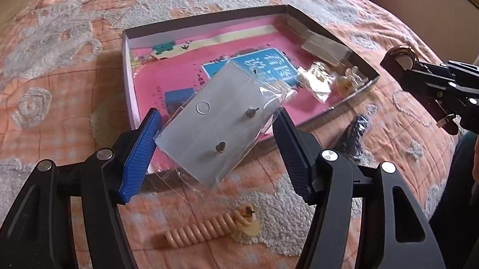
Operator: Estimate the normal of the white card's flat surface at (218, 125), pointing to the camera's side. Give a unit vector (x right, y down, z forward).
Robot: [0.18, -0.20, -0.96]
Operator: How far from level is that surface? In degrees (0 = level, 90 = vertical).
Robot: 20°.
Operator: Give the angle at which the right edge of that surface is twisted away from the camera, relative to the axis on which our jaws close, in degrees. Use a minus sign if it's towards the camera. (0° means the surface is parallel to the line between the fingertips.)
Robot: 3
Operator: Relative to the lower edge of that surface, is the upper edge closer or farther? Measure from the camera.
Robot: Farther.
